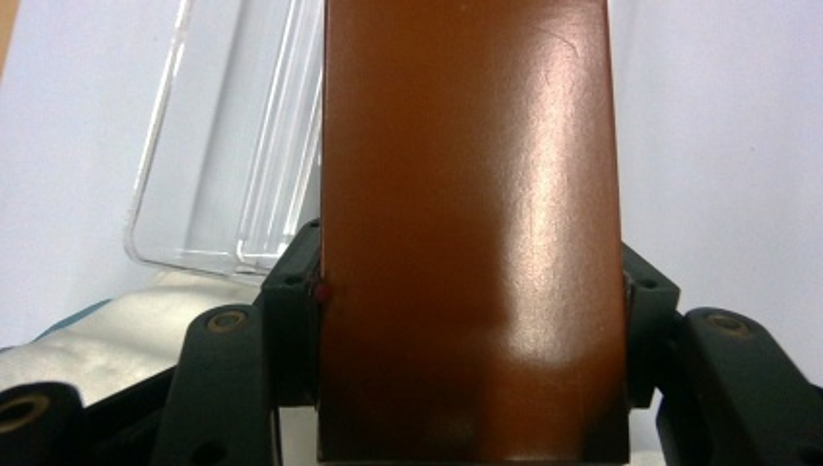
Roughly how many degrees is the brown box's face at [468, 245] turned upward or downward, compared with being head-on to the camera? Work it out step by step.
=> Normal (right, down, forward): x=-0.05, y=-0.07, z=-1.00
Result: up by 2°
